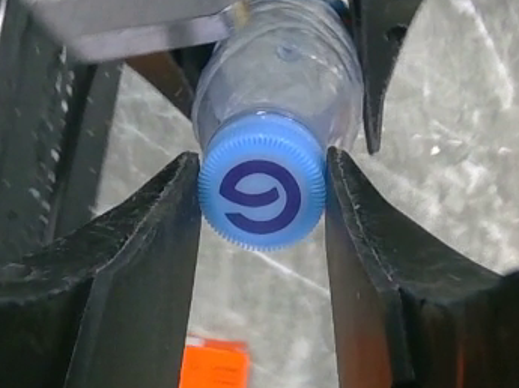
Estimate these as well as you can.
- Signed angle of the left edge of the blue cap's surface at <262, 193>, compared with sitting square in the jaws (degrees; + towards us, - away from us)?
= -1
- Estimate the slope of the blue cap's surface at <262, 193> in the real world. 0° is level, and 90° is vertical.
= 29 degrees.
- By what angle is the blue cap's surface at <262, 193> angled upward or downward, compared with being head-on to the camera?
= Downward by 34 degrees.
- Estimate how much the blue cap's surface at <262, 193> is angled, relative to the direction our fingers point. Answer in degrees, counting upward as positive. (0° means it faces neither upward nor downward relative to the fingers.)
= 26
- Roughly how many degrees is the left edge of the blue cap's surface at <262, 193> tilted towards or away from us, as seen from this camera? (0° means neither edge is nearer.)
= Away from us by 4 degrees.
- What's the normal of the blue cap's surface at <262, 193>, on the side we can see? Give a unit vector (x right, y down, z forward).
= x=-0.07, y=0.56, z=-0.83
